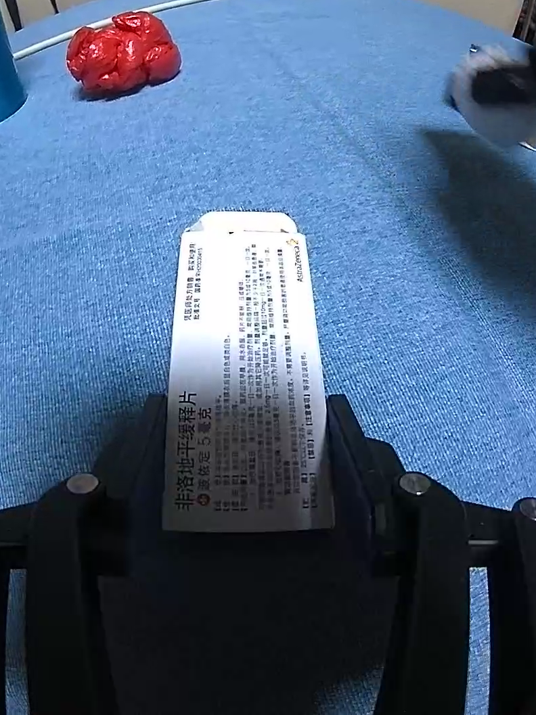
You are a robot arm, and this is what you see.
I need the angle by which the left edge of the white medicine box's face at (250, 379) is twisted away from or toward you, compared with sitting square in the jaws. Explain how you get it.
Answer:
Normal (right, down, forward): x=0.07, y=-0.41, z=-0.91
Line between the fingertips: x=1.00, y=0.00, z=0.07
Result: 0°.
